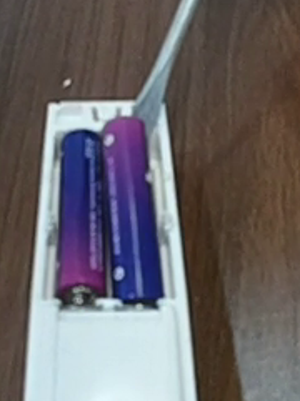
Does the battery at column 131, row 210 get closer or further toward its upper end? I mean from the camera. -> further
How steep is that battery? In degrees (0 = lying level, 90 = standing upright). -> 3 degrees
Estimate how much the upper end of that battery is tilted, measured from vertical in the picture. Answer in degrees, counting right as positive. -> -5
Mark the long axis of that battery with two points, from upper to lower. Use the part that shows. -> column 123, row 117 and column 140, row 304
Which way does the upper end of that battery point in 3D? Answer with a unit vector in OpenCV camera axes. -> x=-0.09, y=-0.80, z=0.60
